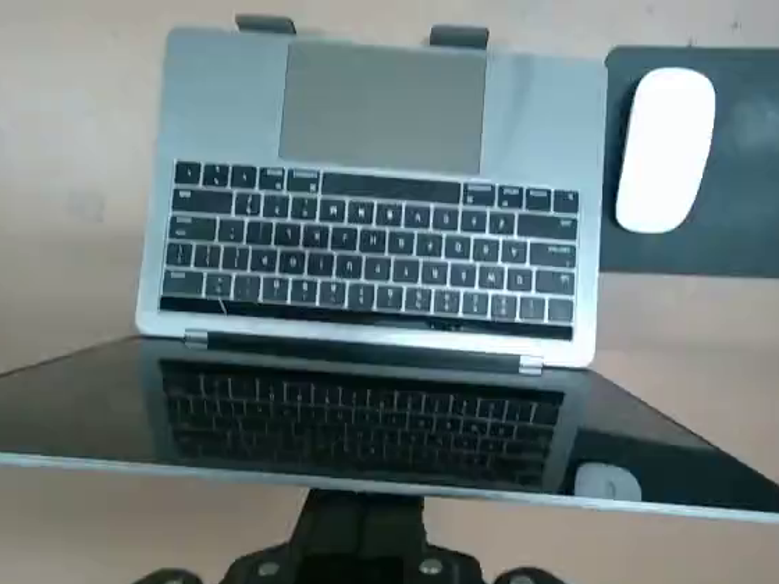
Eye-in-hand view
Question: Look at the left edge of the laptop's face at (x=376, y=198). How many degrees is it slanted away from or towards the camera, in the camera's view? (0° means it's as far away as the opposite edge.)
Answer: away by 3 deg

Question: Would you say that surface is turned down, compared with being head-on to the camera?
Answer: no

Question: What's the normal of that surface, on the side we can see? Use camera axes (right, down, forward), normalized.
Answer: [-0.03, -0.12, -0.99]

